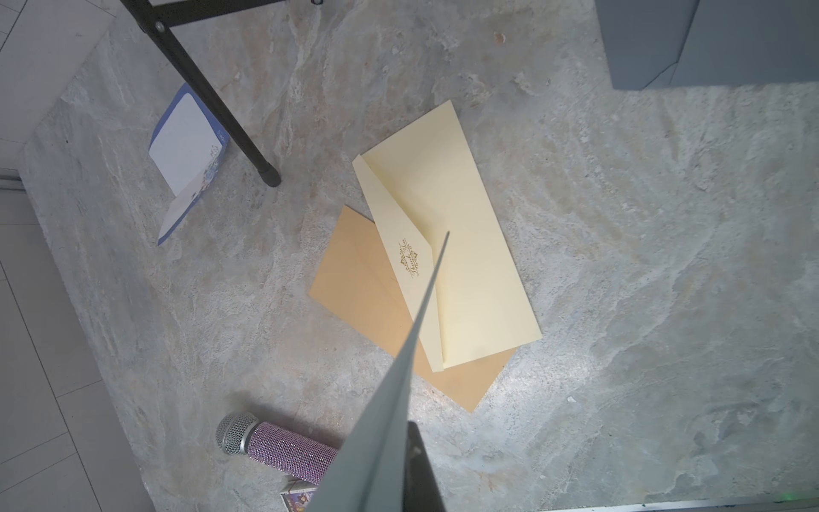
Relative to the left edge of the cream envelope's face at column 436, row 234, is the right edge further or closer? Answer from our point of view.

closer

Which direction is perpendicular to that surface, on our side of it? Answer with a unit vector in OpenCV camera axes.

x=-0.27, y=0.10, z=-0.96

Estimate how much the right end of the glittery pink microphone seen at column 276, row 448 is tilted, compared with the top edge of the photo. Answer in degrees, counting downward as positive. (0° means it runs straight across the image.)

21

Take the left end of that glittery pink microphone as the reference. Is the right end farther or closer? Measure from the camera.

closer

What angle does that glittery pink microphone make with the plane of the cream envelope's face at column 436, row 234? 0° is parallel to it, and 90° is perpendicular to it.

2°

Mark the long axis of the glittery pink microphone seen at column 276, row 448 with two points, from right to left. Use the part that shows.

column 330, row 469 and column 218, row 425

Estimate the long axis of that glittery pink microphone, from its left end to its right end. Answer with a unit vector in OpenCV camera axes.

x=0.97, y=0.15, z=-0.21

